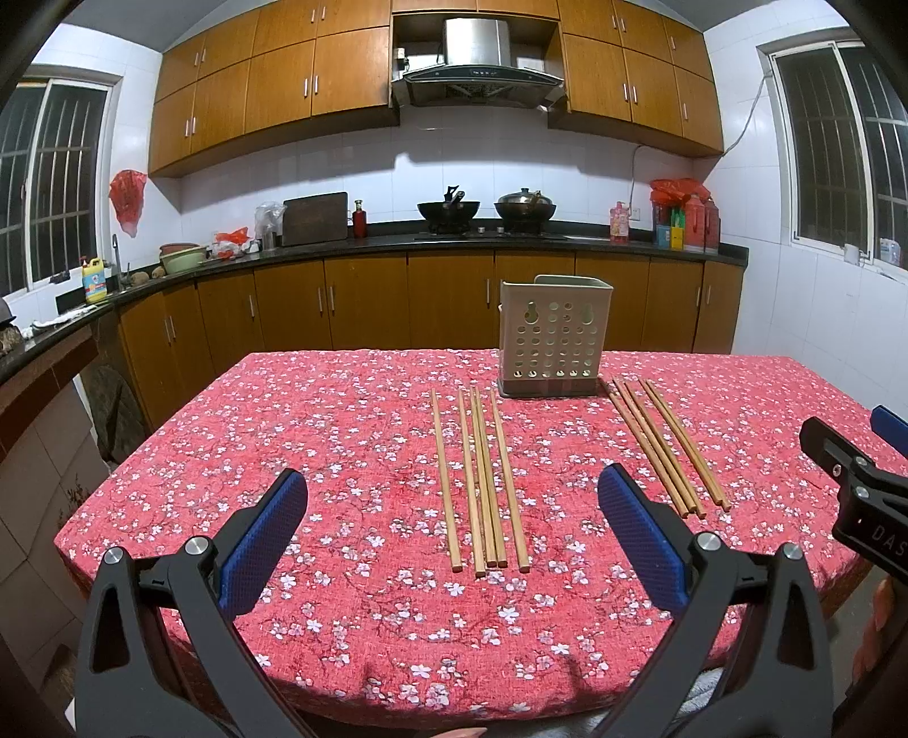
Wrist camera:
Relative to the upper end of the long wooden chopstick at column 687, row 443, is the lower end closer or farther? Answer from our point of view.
Closer
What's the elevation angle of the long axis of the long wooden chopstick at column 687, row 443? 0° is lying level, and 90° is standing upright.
1°
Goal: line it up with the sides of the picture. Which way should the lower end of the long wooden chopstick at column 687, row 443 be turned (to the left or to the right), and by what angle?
Turn it to the left by 32°
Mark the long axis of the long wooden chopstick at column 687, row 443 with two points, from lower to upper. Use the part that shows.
column 726, row 511 and column 642, row 378
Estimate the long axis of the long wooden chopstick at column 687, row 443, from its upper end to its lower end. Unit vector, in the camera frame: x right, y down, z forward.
[-0.16, 0.39, -0.91]
